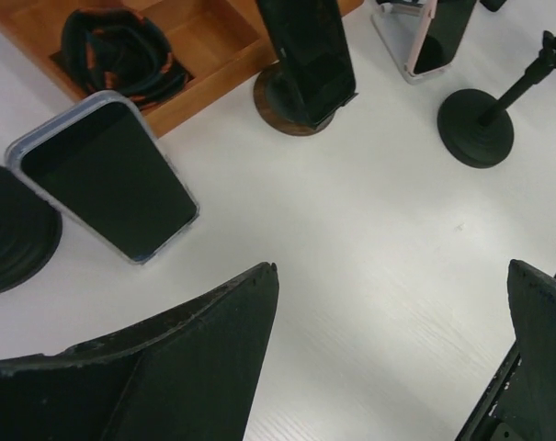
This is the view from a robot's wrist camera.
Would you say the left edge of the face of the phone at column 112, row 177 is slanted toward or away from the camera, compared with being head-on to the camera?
Toward.

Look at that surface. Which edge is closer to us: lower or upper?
Upper.

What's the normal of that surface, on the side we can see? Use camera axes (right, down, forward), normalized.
(0.72, 0.53, -0.45)

